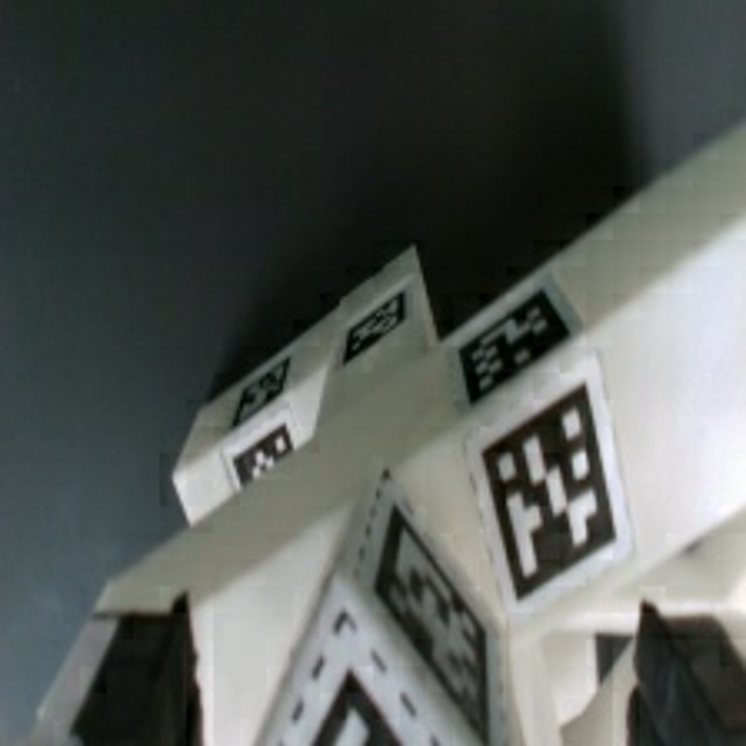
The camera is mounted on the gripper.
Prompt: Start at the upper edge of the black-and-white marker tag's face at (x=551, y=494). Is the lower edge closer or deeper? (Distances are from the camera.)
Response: Deeper

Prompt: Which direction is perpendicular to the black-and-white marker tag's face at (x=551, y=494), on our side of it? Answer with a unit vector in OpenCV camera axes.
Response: x=-0.04, y=0.32, z=-0.95

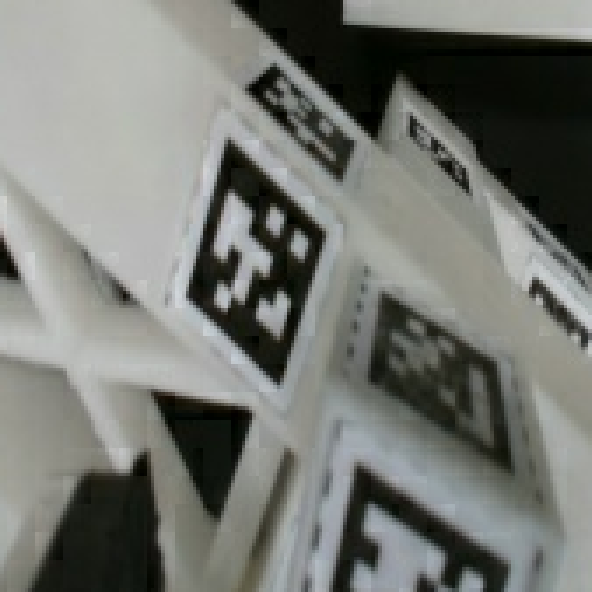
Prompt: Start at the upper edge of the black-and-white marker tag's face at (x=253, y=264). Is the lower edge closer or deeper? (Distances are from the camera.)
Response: Deeper

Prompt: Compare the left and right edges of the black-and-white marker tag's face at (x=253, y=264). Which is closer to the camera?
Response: The right edge

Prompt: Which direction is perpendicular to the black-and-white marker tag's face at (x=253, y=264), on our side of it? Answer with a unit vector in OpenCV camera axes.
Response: x=-0.22, y=0.33, z=-0.92

